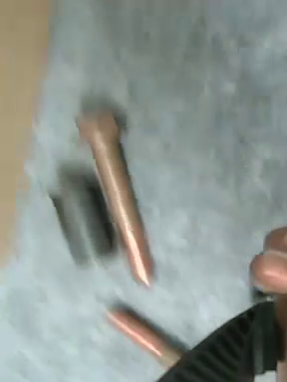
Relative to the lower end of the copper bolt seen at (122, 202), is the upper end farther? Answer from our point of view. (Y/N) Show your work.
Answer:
Ends: upper (93, 113); lower (148, 286)
Axis, lower to upper (right, down, forward): (-0.25, -0.95, -0.21)
Result: N
